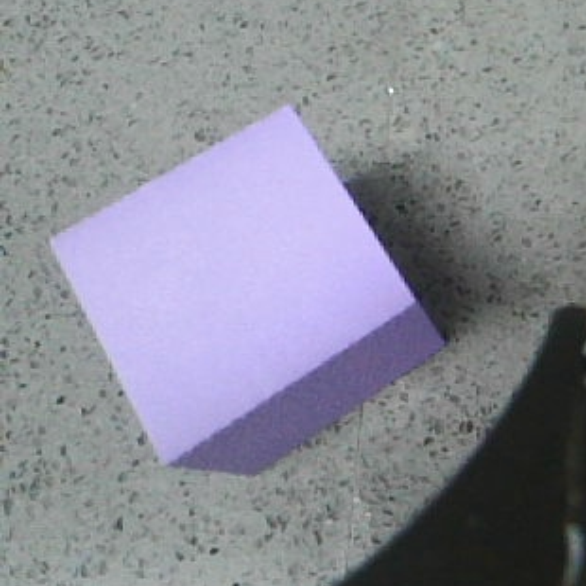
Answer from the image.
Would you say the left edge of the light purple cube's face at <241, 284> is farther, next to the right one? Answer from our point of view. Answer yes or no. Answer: yes
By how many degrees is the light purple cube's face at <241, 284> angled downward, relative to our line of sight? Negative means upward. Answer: -13
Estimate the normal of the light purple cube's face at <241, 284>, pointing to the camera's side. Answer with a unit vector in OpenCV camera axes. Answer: [-0.25, -0.20, -0.95]
